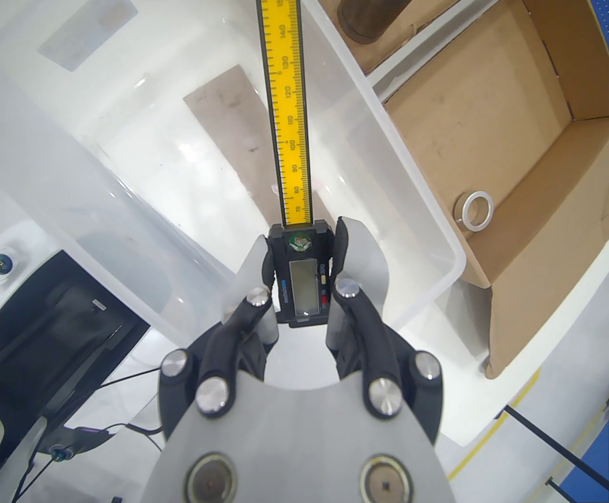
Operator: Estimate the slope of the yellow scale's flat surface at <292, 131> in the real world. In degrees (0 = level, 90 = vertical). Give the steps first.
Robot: Normal (right, down, forward): x=0.10, y=0.48, z=-0.87
Up: x=0.22, y=0.25, z=-0.94
Result: 16°.
